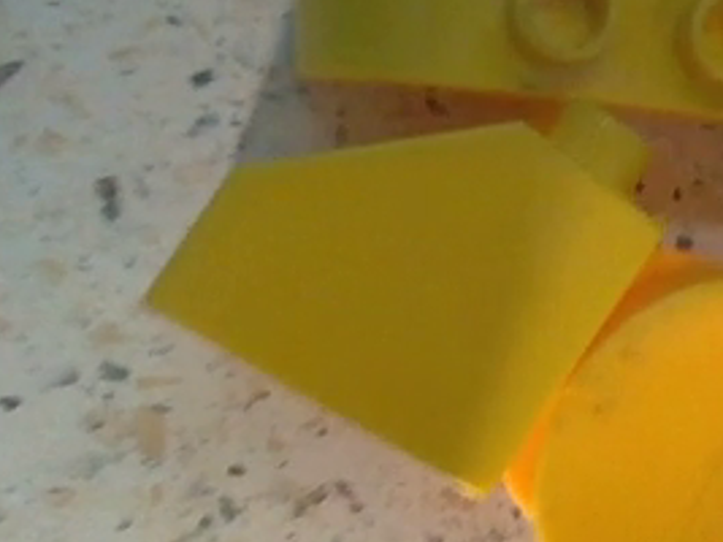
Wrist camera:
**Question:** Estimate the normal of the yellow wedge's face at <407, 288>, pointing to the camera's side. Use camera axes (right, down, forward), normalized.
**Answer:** x=-0.01, y=0.12, z=-0.99

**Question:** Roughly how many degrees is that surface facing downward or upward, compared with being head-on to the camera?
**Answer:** 8° downward

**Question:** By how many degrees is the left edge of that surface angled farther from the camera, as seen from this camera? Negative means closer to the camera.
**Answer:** -2

